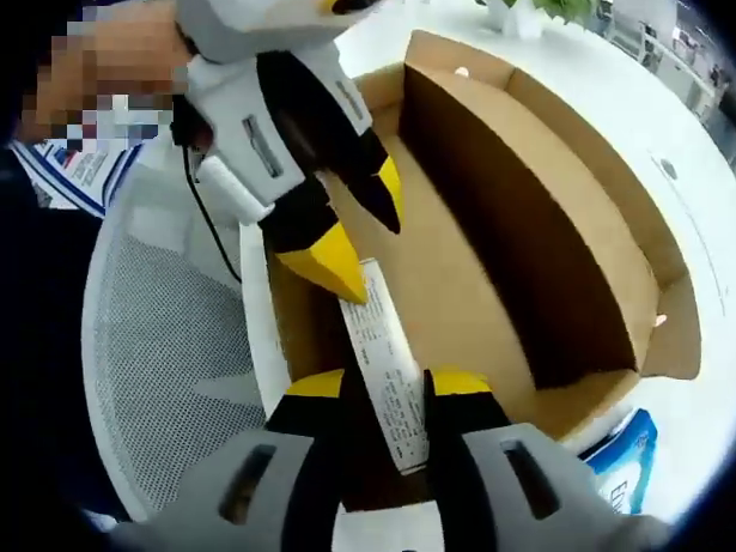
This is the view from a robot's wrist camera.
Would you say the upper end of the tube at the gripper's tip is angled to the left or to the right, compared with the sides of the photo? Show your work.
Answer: Ends: upper (x=359, y=261); lower (x=419, y=471)
Result: To the left.
